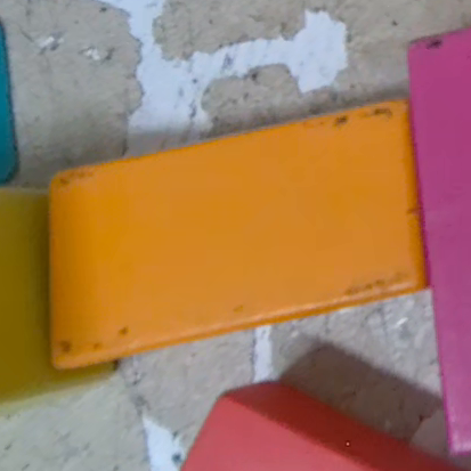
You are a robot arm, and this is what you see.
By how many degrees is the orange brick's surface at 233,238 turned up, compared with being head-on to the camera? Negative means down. 0
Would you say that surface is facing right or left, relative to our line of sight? left
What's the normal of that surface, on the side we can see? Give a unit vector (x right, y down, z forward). [-0.51, -0.01, -0.86]
